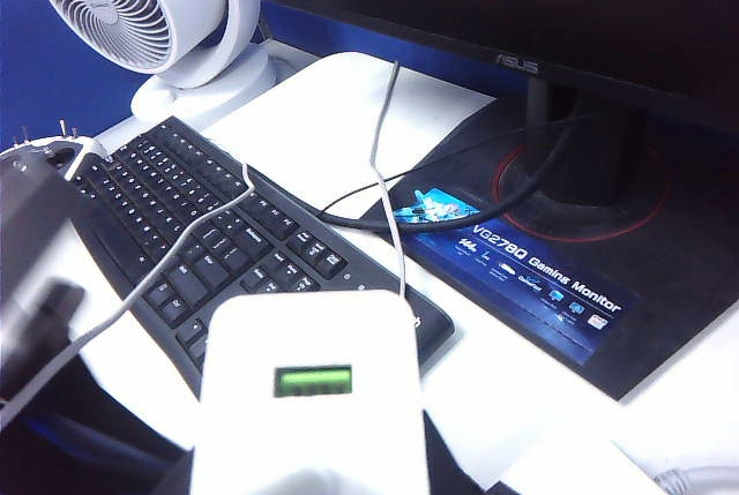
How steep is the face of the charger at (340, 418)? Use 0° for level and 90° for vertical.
21°.
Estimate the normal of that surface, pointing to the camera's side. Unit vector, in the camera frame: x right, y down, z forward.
(-0.01, -0.40, -0.92)
